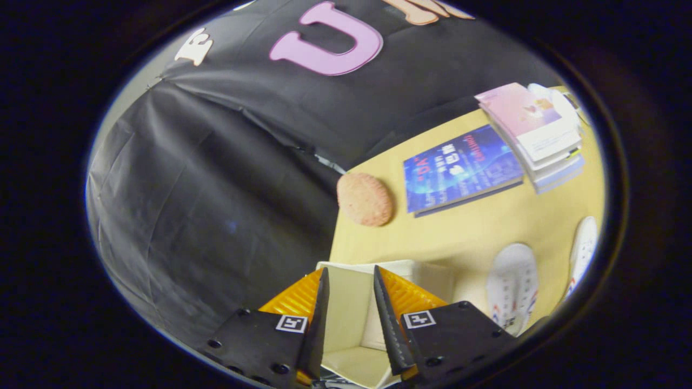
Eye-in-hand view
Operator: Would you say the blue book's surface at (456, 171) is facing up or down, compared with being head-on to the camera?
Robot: Up
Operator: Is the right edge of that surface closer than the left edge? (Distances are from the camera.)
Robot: Yes
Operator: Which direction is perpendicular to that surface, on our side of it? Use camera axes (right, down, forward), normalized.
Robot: (-0.74, -0.44, -0.51)
